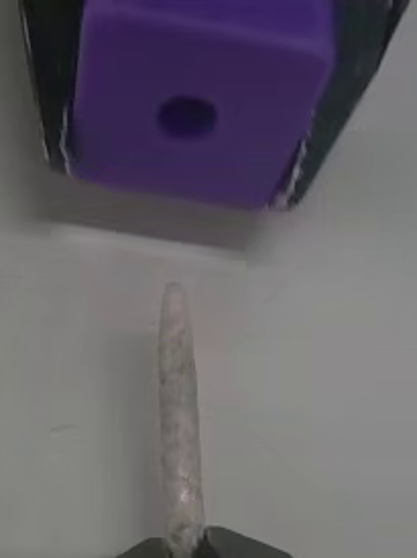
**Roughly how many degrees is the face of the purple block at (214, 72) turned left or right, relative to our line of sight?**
1 degree left

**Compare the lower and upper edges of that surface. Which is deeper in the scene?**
the lower edge

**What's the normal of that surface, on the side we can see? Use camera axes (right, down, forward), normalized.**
(-0.02, 0.72, -0.69)

